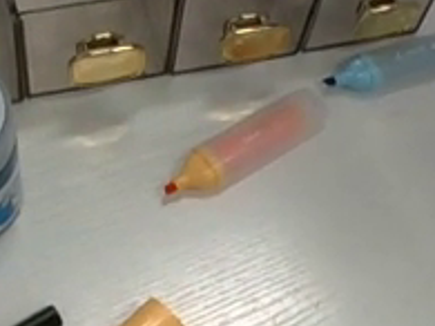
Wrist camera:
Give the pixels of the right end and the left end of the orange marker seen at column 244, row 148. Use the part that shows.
column 325, row 100 and column 164, row 197
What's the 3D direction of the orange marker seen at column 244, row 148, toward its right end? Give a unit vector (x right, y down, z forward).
(0.77, -0.47, 0.43)
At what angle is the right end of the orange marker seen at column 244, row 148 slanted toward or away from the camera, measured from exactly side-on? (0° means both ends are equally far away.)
28° away from the camera
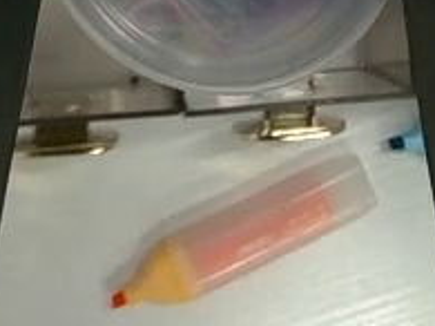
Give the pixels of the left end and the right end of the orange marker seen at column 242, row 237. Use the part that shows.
column 111, row 302 and column 365, row 175
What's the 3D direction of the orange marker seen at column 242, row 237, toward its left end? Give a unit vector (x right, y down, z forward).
(-0.91, 0.40, -0.06)
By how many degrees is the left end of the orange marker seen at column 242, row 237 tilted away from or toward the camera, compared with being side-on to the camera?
3° toward the camera
